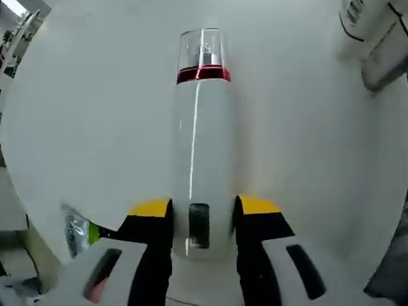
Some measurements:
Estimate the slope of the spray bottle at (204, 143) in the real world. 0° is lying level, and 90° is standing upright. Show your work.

Ends: upper (205, 27); lower (201, 258)
Axis, lower to upper (right, down, forward): x=0.02, y=-1.00, z=0.07
Up: x=-0.22, y=-0.08, z=-0.97
Result: 0 degrees

